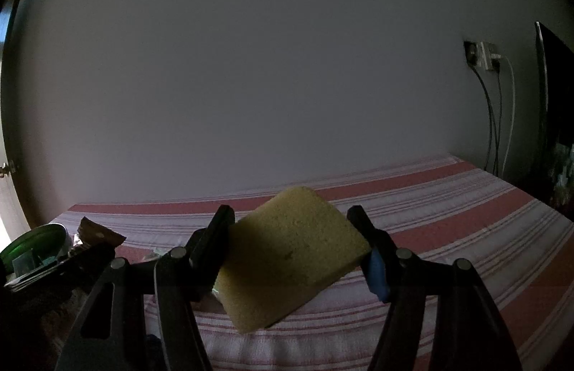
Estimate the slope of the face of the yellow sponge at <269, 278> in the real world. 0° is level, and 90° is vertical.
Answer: 45 degrees.
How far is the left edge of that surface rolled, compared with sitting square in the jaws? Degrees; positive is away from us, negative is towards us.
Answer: 13
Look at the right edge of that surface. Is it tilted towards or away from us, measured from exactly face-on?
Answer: Towards.
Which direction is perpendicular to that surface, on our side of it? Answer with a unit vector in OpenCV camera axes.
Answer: x=-0.22, y=-0.35, z=-0.91
